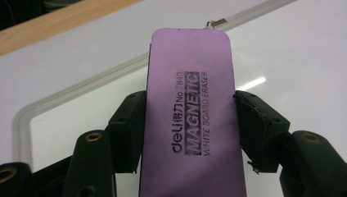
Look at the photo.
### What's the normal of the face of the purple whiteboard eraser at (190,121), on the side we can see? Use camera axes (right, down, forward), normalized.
(0.01, -0.35, -0.94)

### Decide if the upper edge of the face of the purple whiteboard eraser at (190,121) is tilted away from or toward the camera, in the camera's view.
away from the camera

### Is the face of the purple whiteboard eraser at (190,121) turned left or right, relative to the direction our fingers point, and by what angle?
right by 1 degree

